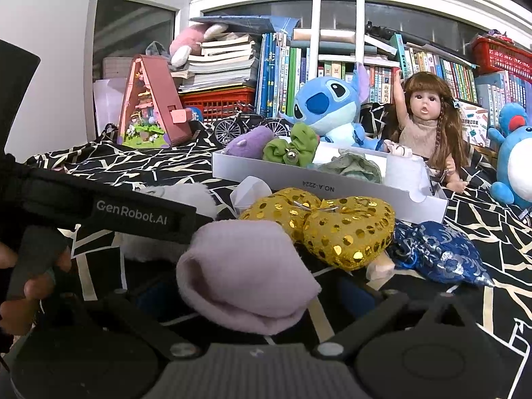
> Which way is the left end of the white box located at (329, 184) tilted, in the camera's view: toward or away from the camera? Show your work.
Ends: left (210, 162); right (445, 213)
Axis, right to left (right, down, forward): x=-0.88, y=-0.21, z=0.42
Result: away
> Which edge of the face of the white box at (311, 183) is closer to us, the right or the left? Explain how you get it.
Normal (right, down, forward): x=-0.47, y=0.34, z=-0.82
Result: right
